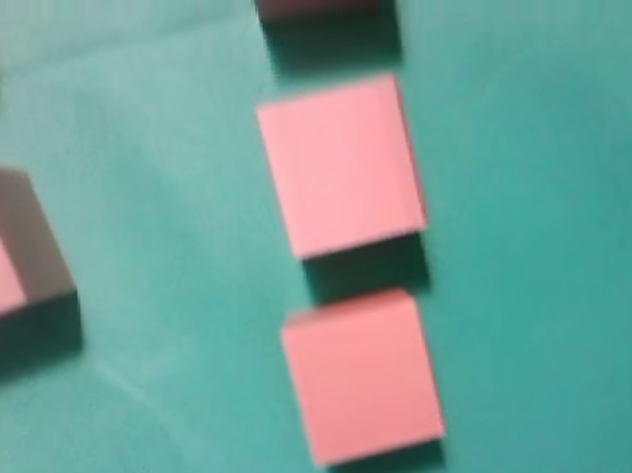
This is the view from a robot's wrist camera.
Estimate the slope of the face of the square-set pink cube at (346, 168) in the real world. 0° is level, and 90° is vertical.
1 degree
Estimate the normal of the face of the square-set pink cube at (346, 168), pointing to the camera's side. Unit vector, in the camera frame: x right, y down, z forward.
x=-0.01, y=0.02, z=-1.00
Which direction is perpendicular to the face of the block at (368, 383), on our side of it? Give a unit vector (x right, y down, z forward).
x=-0.01, y=0.00, z=-1.00
